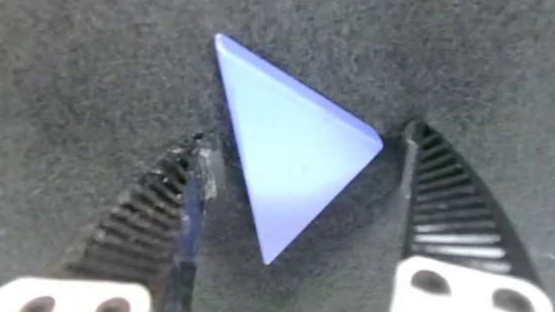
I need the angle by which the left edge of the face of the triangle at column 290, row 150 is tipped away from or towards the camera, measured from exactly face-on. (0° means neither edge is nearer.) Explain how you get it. Normal (right, down, forward): (0.10, 0.54, -0.84)
Result: Towards the camera by 9 deg
